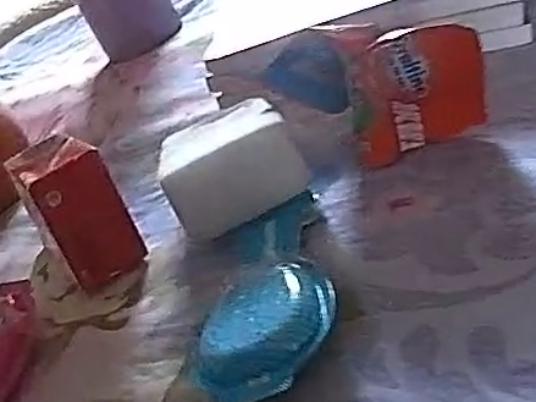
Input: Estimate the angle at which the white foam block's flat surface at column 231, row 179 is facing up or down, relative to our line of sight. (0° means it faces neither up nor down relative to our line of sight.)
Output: 6° down.
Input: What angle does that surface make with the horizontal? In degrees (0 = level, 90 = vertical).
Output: 67°.
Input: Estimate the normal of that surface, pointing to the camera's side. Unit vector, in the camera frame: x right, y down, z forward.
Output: (0.02, 0.14, -0.99)
